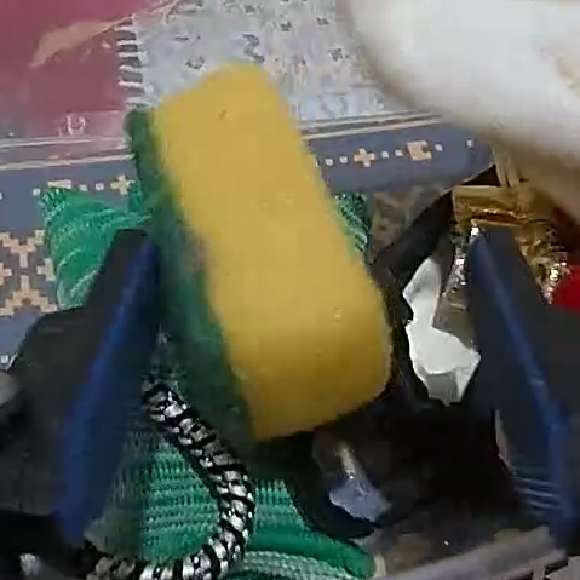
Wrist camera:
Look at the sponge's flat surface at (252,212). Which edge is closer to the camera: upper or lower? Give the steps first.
Normal (right, down, forward): x=-0.11, y=-0.49, z=-0.86
Result: Lower.
